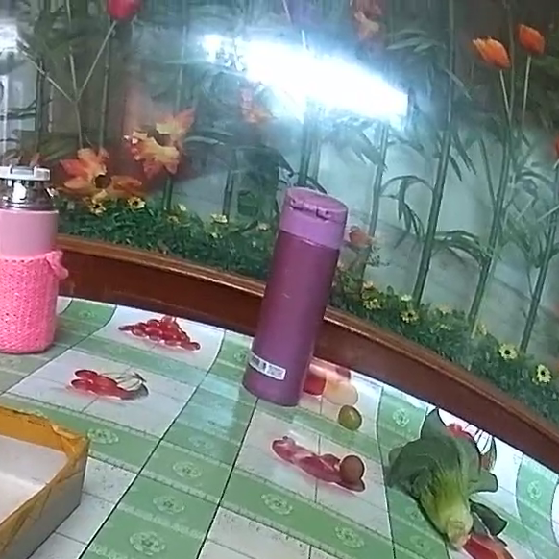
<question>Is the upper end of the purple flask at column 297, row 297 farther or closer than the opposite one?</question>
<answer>Closer</answer>
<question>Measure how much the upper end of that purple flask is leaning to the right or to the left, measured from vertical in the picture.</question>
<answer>12 degrees to the right</answer>
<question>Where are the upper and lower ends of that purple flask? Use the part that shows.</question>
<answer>column 316, row 192 and column 271, row 402</answer>
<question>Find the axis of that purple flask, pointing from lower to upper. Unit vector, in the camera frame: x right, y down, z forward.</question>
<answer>(0.25, -0.96, -0.13)</answer>
